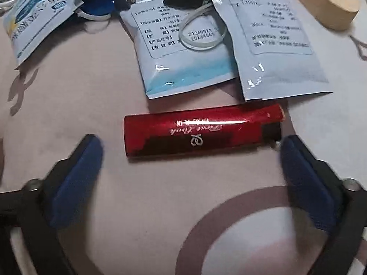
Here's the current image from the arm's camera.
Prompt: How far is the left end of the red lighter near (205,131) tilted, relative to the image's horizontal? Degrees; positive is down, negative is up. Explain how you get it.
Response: Ends: left (124,140); right (285,116)
Result: 8

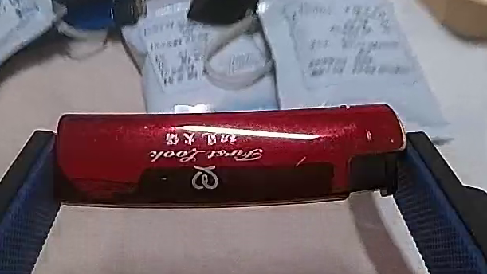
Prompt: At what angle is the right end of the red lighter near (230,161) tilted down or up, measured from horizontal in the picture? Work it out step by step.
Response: Ends: right (407,150); left (53,158)
Result: Up by 1°.

